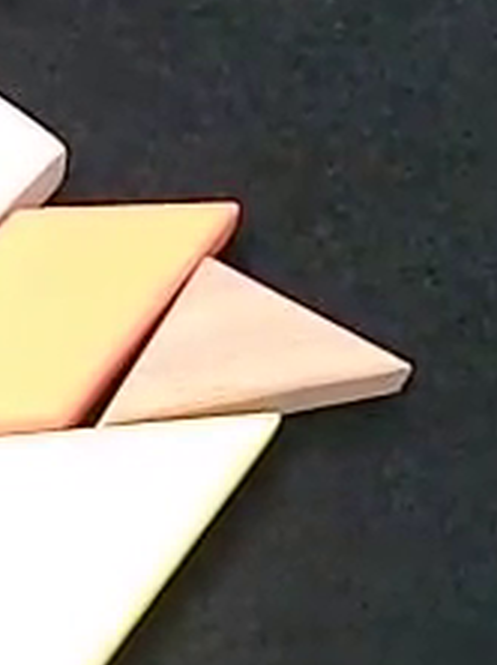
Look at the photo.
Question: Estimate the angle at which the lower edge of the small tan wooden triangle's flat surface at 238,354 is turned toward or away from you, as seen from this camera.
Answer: toward by 29°

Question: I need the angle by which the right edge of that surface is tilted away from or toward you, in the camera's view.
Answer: away by 16°

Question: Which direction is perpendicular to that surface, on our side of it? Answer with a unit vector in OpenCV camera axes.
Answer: x=0.26, y=-0.48, z=-0.84

